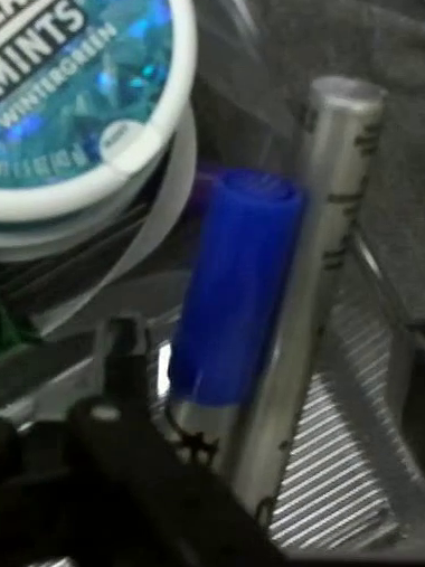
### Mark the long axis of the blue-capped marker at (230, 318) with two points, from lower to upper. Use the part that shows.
(193, 463) and (266, 173)

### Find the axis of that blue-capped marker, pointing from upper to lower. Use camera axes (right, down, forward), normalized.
x=-0.21, y=0.89, z=0.40

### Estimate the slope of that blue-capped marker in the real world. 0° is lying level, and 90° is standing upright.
16 deg

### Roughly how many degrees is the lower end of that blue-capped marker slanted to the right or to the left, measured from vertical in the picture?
14 deg left

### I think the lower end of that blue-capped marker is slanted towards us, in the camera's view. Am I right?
no

